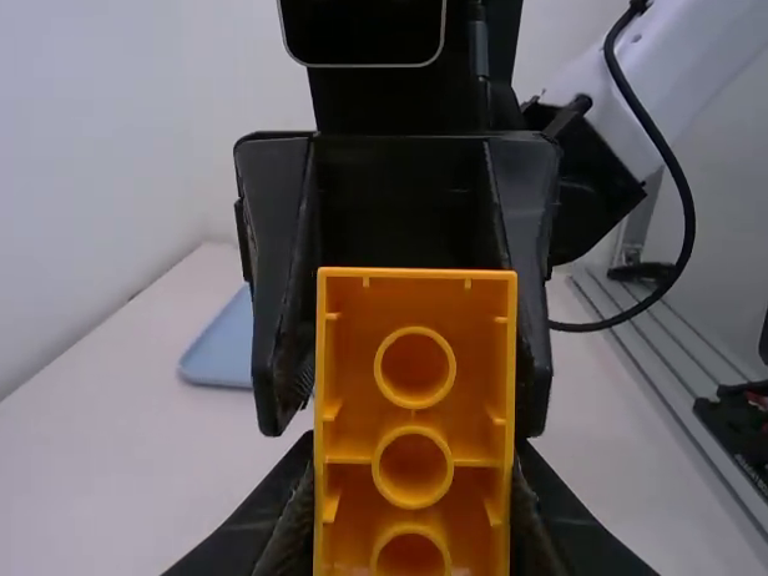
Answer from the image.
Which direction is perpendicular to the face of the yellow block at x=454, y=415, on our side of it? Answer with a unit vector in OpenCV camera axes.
x=-0.03, y=-0.02, z=-1.00

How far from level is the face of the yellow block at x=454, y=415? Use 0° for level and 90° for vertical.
65°

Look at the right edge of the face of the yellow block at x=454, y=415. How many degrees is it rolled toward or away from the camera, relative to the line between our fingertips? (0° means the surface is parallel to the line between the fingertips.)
1° away

